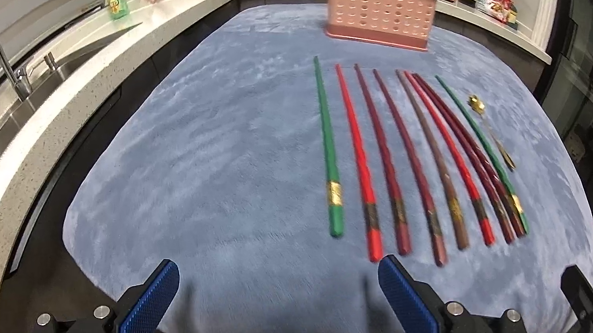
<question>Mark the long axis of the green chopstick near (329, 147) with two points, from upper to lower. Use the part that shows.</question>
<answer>(315, 57) and (337, 238)</answer>
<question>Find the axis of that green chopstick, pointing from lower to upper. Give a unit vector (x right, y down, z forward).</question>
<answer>x=0.01, y=-0.76, z=0.65</answer>
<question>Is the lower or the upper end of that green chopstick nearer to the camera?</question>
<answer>Lower.</answer>
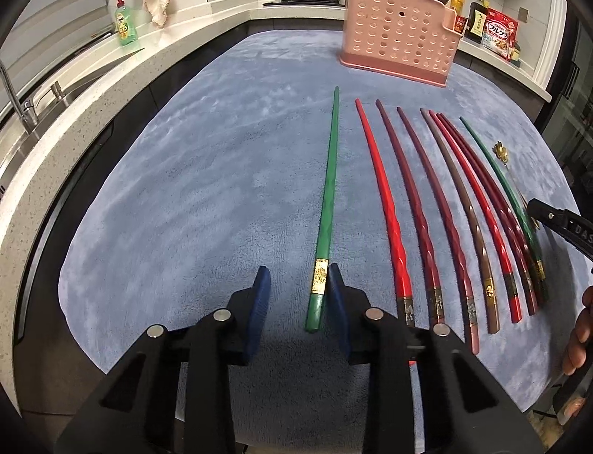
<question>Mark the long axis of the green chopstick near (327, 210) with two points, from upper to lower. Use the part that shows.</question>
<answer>(337, 87) and (311, 332)</answer>
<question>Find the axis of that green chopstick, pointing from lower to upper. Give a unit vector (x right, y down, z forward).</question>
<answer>x=0.16, y=-0.87, z=0.47</answer>
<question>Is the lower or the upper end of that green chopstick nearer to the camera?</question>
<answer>Lower.</answer>
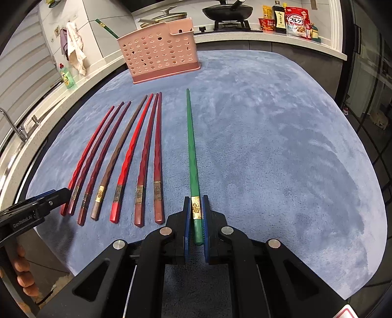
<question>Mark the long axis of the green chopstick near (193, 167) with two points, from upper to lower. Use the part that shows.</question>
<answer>(187, 88) and (199, 245)</answer>
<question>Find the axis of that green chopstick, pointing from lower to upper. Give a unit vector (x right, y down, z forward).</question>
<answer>x=-0.07, y=-0.75, z=0.66</answer>
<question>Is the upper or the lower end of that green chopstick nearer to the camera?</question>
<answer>Lower.</answer>
